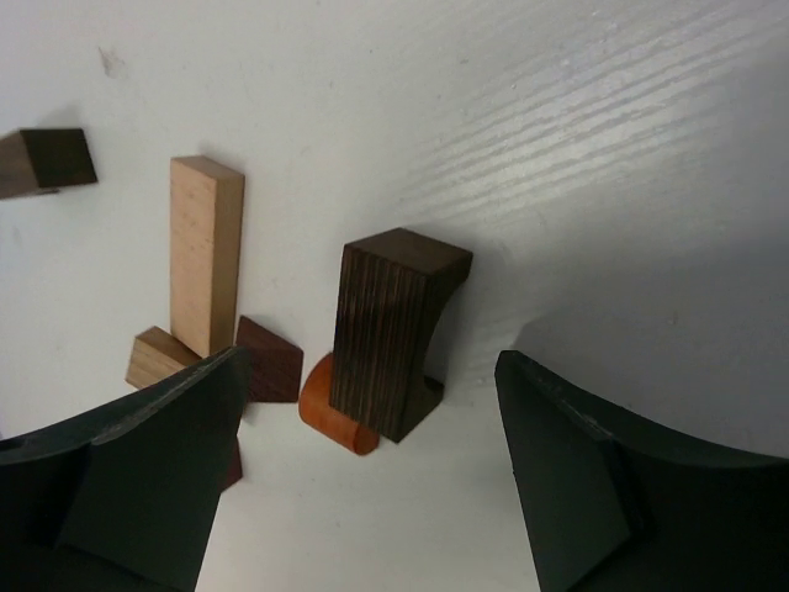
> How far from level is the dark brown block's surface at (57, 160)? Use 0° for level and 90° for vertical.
88 degrees.
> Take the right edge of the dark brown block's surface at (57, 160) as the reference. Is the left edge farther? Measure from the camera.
No.
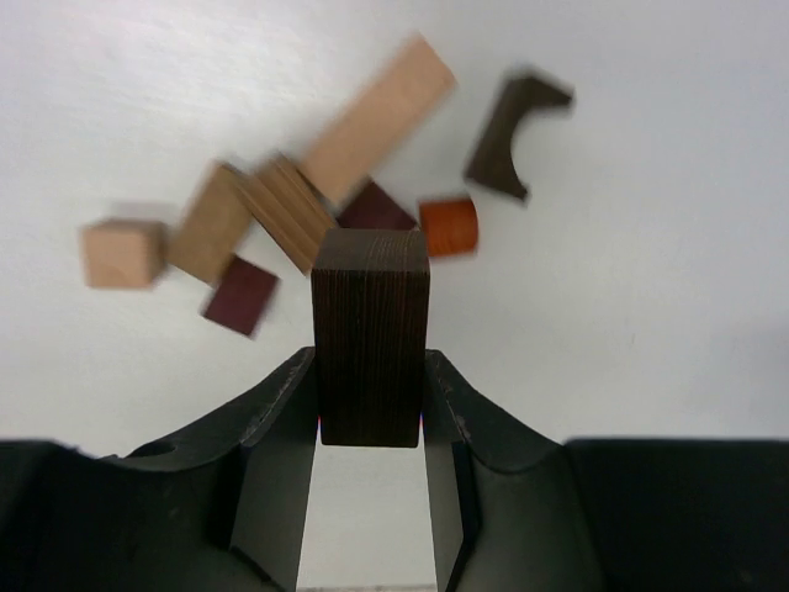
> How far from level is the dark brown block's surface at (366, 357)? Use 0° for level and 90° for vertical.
13 degrees.
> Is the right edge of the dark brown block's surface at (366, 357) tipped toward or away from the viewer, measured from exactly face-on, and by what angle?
Toward the viewer by 4 degrees.
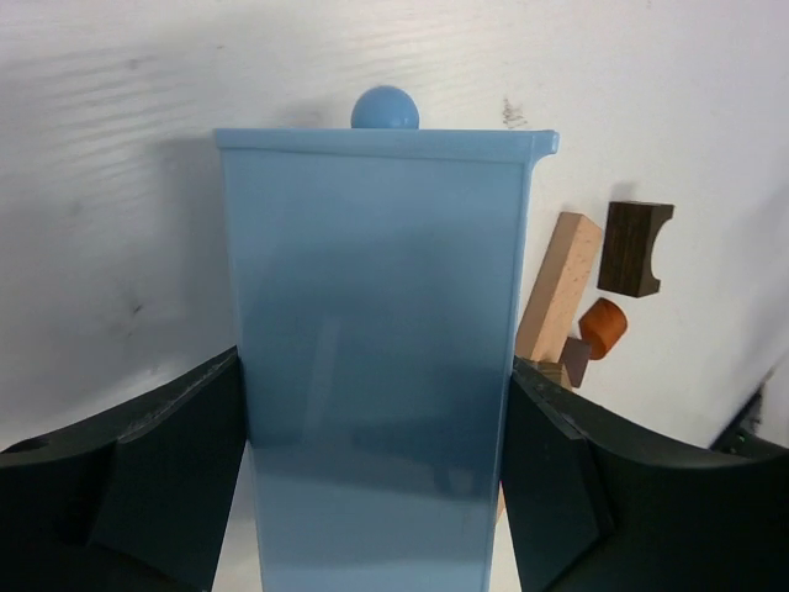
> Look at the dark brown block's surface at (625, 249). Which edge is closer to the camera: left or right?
The right edge.
